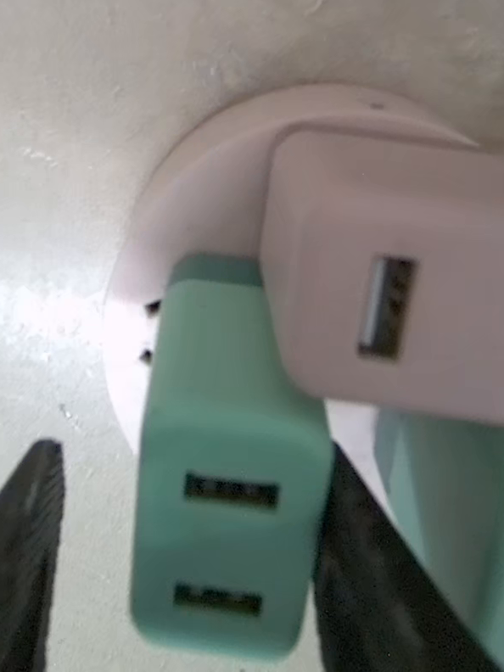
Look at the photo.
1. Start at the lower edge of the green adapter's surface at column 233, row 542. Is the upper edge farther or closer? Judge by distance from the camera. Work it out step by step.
Normal (right, down, forward): x=0.03, y=0.51, z=-0.86
Result: closer
